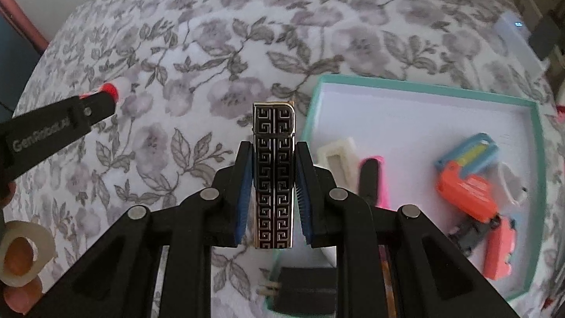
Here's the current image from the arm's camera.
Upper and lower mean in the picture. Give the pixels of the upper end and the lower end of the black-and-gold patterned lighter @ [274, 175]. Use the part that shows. [271, 101] and [276, 248]
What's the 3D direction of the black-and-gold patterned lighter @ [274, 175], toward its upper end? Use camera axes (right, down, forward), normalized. x=-0.04, y=-0.99, z=-0.12
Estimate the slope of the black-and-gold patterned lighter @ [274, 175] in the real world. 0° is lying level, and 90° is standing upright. 21°.
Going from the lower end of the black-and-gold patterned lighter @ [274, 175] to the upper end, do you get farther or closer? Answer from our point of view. Closer.
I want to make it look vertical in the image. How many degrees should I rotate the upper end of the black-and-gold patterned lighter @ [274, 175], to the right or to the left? Turn it right by 2°.
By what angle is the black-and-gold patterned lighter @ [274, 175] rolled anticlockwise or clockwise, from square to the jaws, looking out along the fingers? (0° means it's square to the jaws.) Anticlockwise by 2°.
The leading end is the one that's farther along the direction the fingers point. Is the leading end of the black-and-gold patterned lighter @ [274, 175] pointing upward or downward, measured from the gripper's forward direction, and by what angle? Up by 65°.
